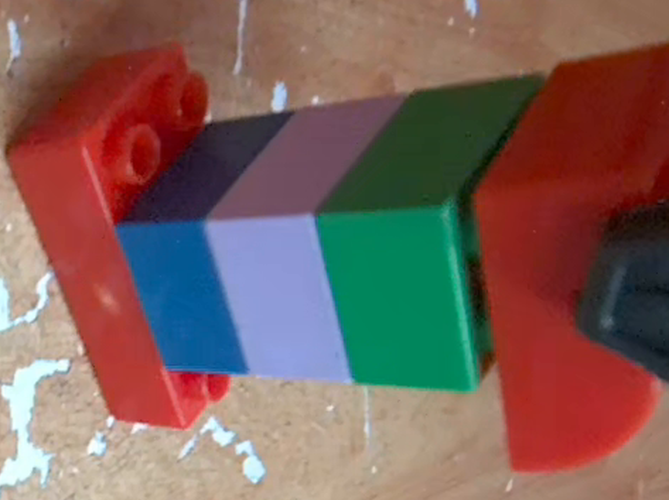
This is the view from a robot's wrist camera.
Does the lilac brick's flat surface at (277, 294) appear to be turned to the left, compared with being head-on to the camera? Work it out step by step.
Normal (right, down, forward): [-0.38, 0.49, -0.78]
Result: Yes
